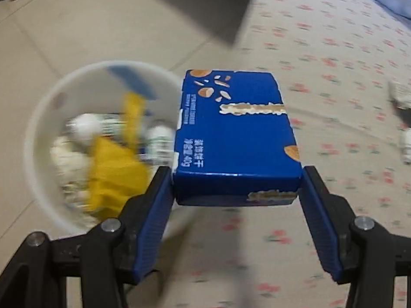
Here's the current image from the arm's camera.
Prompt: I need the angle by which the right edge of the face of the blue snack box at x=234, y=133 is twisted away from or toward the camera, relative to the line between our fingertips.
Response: 2° away.

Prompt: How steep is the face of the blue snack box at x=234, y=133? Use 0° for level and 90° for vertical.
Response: 21°.

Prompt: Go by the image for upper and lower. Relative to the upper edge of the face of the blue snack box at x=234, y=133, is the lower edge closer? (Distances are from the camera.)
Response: Yes.

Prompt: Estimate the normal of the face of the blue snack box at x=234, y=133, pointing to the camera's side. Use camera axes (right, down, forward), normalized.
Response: x=-0.03, y=-0.63, z=-0.77

